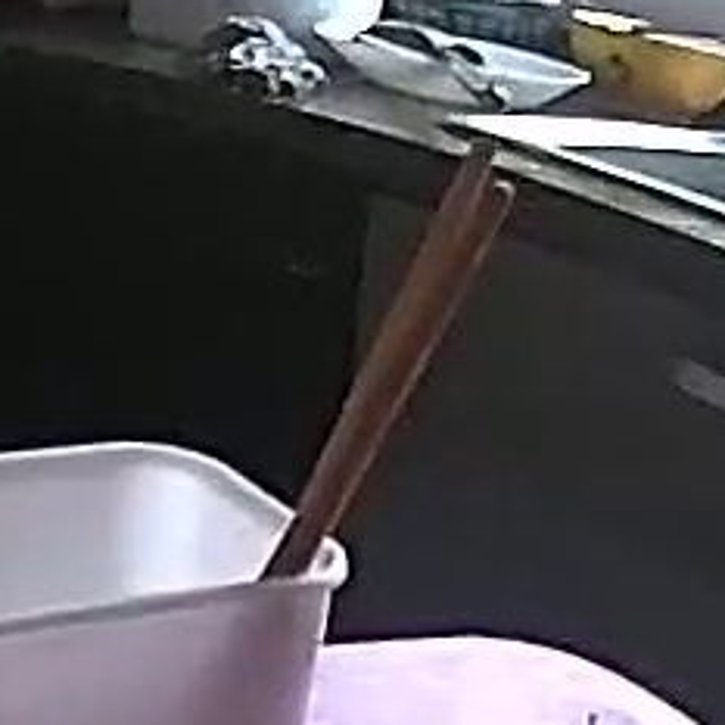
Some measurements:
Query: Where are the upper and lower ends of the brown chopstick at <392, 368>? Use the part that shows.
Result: <502, 154> and <281, 586>
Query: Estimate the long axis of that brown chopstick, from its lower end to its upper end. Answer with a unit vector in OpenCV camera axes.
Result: x=0.44, y=-0.89, z=-0.10
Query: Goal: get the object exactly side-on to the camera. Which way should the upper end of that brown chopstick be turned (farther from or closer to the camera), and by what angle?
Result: turn it 6° farther from the camera
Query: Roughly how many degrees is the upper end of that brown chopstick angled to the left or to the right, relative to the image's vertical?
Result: 27° to the right
